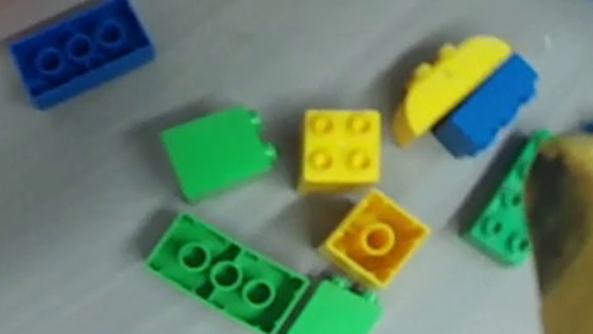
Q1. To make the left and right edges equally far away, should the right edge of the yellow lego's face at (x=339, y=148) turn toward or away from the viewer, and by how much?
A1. Turn it toward the viewer by 8 degrees

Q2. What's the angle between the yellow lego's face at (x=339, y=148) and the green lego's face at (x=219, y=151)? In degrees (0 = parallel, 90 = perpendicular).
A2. 2 degrees

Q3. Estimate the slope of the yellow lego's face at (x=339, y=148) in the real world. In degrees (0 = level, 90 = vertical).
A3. 2 degrees

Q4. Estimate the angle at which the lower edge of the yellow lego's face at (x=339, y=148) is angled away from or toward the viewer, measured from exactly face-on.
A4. Toward the viewer by 13 degrees

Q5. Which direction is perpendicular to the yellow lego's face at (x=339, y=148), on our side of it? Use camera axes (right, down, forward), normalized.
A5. x=0.08, y=-0.20, z=-0.98

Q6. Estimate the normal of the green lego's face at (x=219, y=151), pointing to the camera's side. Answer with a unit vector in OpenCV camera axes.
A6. x=0.08, y=-0.17, z=-0.98

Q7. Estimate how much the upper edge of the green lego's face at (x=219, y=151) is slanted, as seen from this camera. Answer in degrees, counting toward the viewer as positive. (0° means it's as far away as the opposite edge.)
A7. -11

